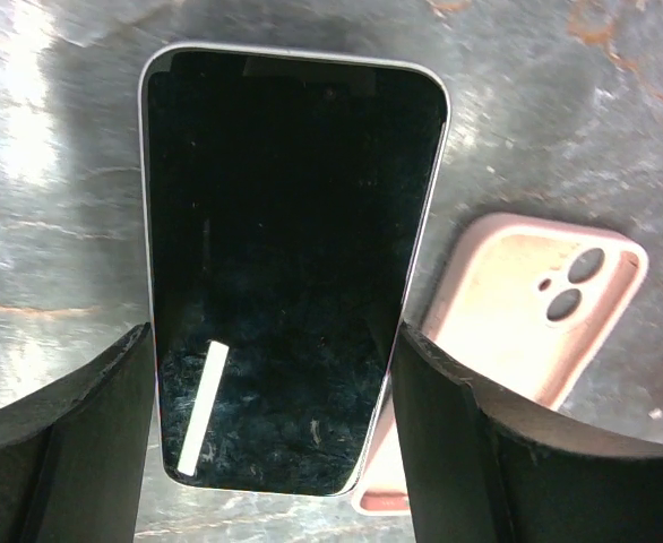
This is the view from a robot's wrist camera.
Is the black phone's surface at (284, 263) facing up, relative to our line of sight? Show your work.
Normal (right, down, forward): x=0.10, y=0.45, z=-0.89
Result: No.
